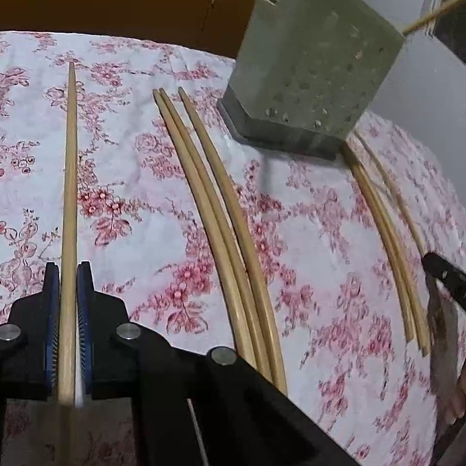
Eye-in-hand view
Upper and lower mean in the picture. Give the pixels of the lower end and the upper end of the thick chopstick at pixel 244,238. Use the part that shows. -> 280,396 and 179,88
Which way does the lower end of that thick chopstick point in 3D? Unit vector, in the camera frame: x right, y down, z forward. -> (0.30, 0.84, -0.44)
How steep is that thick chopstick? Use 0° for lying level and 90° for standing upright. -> 1 degree.
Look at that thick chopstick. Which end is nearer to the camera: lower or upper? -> The lower end.
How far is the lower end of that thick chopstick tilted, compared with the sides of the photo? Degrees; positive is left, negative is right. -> -18
